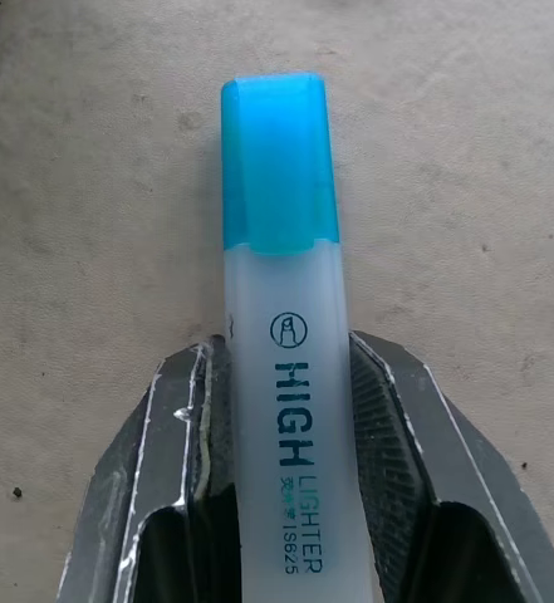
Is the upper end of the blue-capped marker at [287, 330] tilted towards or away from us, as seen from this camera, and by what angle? Away by 6 degrees
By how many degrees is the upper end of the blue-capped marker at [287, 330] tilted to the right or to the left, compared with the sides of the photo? Left by 4 degrees
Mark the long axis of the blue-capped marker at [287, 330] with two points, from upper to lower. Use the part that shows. [269, 75] and [305, 602]
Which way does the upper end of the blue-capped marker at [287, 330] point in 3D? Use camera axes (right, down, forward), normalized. x=-0.07, y=-0.99, z=0.14
